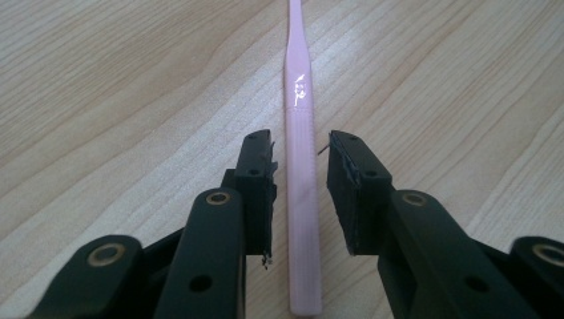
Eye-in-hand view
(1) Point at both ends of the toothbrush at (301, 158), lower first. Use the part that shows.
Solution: (307, 315) and (294, 0)
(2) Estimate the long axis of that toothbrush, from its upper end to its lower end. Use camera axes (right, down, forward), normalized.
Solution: [0.03, 0.98, -0.18]
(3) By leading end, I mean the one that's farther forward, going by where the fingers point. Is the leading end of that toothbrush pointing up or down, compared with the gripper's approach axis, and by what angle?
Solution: up by 62 deg
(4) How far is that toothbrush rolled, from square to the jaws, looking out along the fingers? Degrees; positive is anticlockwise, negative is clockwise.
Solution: 2
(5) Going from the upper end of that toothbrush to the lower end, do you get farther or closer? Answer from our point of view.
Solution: closer
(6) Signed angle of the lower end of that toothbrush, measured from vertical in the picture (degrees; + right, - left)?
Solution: 2
